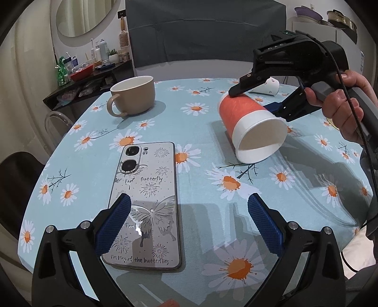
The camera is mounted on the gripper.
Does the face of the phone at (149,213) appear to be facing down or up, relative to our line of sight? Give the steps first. Normal (right, down, forward): [0.00, -0.71, -0.71]
Result: Up.
